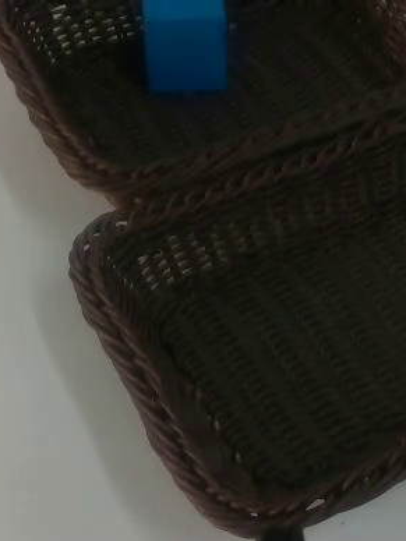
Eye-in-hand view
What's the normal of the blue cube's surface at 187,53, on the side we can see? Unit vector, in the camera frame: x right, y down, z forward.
(0.11, 0.72, -0.69)
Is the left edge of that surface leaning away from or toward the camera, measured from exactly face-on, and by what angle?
6° toward the camera
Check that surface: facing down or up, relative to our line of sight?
Down
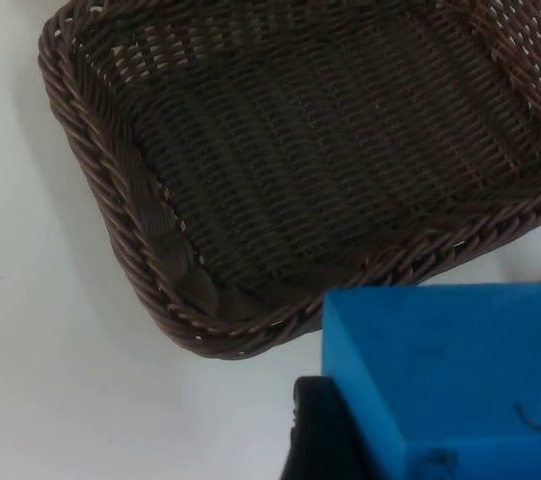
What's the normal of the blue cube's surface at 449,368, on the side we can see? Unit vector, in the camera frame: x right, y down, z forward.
(-0.06, -0.93, -0.37)
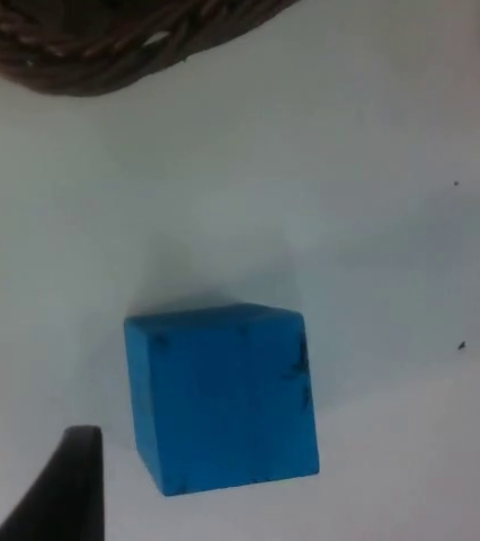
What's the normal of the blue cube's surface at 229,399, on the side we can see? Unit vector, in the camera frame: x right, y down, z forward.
(0.27, -0.02, -0.96)
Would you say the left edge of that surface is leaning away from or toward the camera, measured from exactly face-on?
Toward the camera
